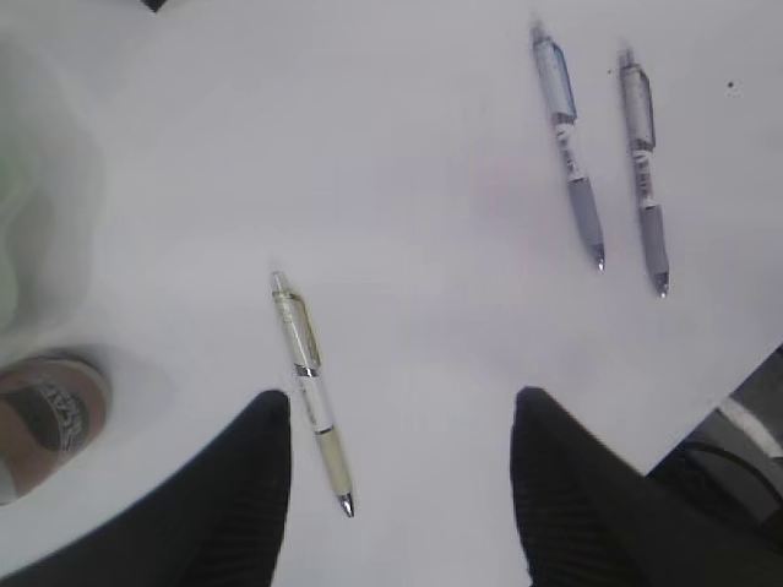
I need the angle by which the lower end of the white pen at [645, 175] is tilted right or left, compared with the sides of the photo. Right by 7°.
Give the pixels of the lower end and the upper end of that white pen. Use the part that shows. [659, 297] and [630, 47]
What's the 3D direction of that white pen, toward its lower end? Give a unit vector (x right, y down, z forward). x=0.14, y=0.99, z=0.08
